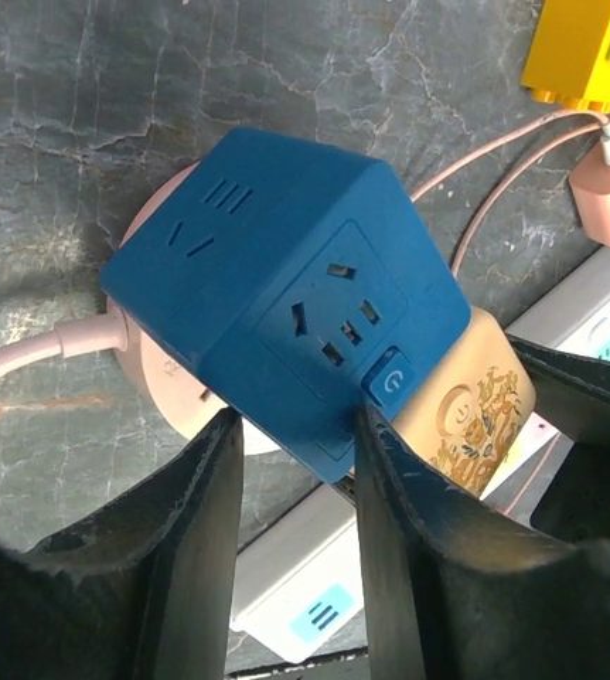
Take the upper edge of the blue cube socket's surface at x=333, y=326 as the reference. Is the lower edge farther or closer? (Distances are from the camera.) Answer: Farther.
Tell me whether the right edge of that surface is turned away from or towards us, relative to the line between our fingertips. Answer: Away.
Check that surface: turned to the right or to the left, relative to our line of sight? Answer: Right.
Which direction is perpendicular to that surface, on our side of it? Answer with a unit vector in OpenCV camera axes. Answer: [0.49, 0.38, -0.78]
